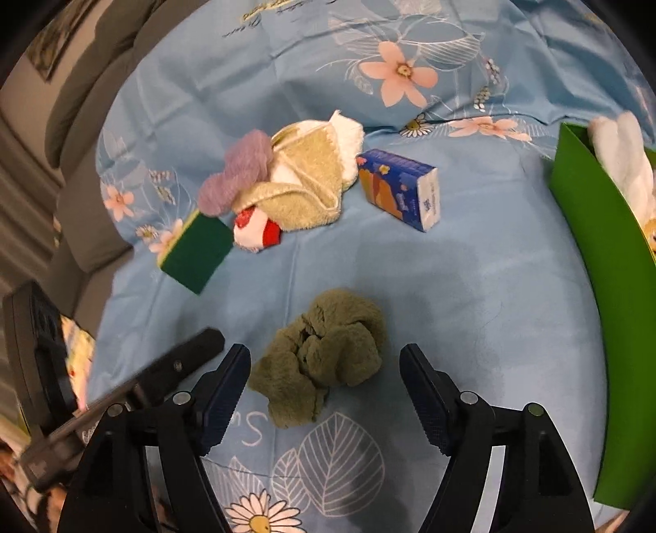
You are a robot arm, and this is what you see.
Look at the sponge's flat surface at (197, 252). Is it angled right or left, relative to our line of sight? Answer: Right
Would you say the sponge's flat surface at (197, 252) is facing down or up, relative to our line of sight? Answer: Down
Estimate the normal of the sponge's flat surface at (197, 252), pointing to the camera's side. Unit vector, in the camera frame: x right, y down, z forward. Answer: (0.65, 0.22, -0.73)
